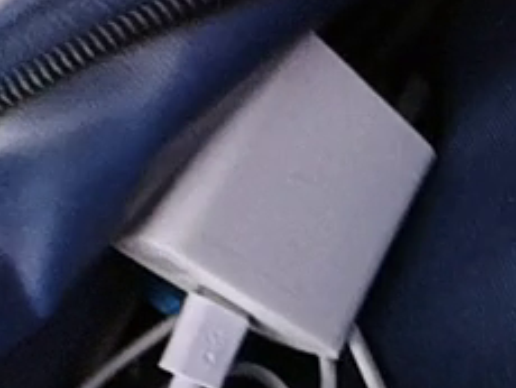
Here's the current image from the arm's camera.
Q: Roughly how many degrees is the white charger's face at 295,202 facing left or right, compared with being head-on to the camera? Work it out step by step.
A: Normal (right, down, forward): x=0.50, y=0.13, z=-0.86
Result: Right by 33 deg.
